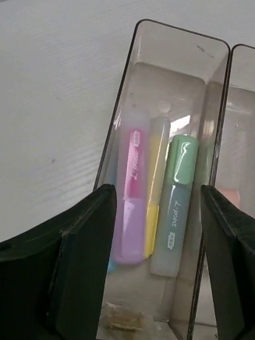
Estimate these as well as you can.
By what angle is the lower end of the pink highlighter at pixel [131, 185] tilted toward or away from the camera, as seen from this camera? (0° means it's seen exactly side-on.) 13° toward the camera
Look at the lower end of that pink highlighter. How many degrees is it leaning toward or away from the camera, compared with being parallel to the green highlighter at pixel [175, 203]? 6° toward the camera
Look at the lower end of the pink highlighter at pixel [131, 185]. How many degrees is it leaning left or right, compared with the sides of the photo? 2° left
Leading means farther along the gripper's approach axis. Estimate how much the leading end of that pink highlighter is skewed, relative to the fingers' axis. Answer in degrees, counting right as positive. 1
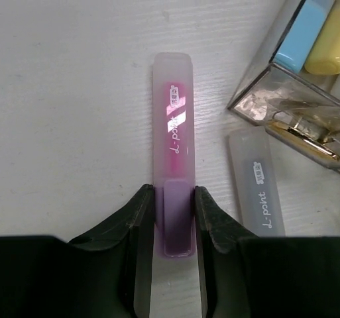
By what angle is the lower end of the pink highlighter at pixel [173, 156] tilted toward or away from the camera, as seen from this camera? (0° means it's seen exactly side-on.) 8° toward the camera
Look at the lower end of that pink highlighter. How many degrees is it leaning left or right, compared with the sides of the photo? 1° right
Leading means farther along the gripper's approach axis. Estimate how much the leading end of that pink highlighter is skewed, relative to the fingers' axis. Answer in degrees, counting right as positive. -1
